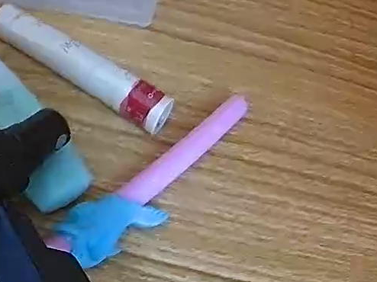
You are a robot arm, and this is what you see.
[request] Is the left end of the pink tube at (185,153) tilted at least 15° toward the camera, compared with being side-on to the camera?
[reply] yes
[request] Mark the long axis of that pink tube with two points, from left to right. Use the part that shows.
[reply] (123,203) and (244,99)
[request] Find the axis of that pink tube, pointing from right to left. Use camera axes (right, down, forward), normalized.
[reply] [-0.62, 0.48, -0.61]
